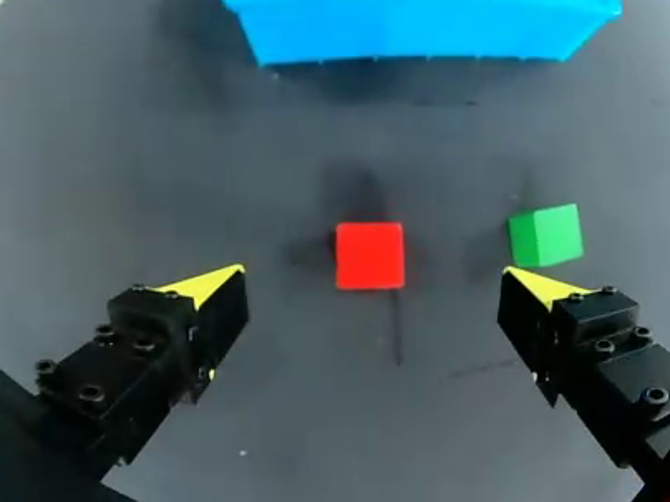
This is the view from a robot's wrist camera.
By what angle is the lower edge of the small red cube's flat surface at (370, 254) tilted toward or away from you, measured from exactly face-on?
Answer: 1° away from me
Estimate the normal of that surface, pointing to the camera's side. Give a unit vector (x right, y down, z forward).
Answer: x=-0.03, y=0.01, z=-1.00
